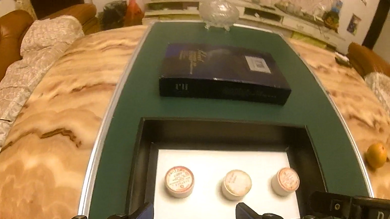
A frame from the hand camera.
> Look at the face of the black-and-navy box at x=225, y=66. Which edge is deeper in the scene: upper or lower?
the upper edge
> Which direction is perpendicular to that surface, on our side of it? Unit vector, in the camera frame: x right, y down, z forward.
[0.05, -0.70, -0.71]
